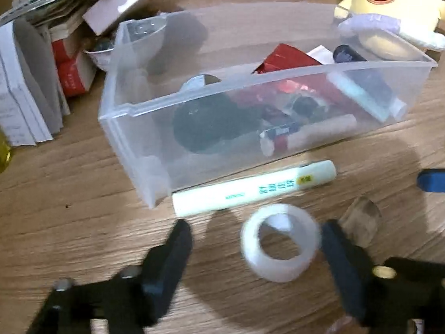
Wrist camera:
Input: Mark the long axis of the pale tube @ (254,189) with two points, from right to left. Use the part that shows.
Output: (335,168) and (173,207)
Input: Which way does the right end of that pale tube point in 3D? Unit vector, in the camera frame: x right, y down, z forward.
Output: (0.98, -0.21, 0.07)
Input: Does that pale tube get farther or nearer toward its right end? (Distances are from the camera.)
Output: Farther.
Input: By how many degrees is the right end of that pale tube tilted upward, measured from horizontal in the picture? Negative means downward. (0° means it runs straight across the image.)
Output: 13
